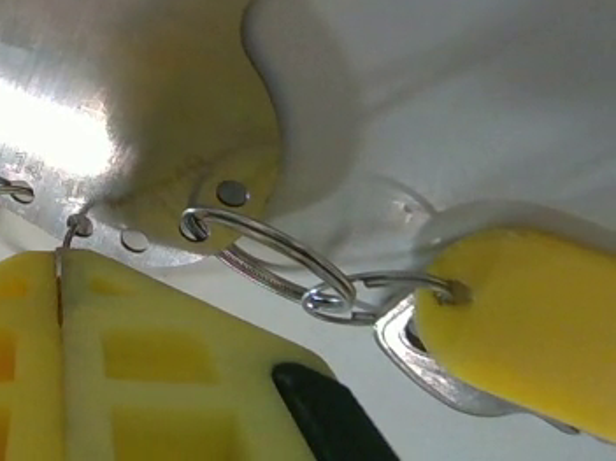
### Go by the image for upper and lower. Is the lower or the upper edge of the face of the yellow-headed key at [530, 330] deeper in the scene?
lower

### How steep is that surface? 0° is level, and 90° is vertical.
21°

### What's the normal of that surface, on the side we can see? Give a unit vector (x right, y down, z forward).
[-0.15, 0.27, -0.95]

